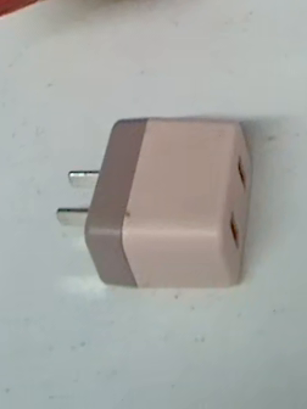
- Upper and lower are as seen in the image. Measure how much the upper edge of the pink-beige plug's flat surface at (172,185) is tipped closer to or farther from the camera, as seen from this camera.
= Farther by 36 degrees.
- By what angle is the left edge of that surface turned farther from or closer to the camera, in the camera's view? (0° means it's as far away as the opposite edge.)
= Farther by 16 degrees.
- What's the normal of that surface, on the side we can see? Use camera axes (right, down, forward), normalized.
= x=-0.24, y=-0.57, z=-0.79
